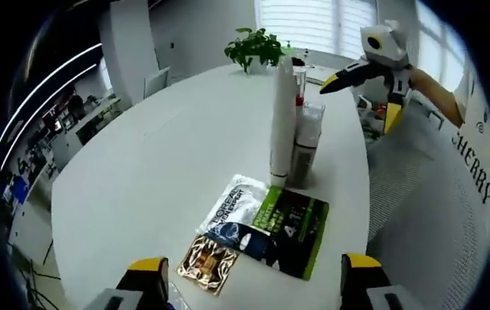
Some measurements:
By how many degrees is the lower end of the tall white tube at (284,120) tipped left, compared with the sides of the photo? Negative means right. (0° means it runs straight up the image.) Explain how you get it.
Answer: Ends: lower (278,185); upper (285,56)
Result: 3
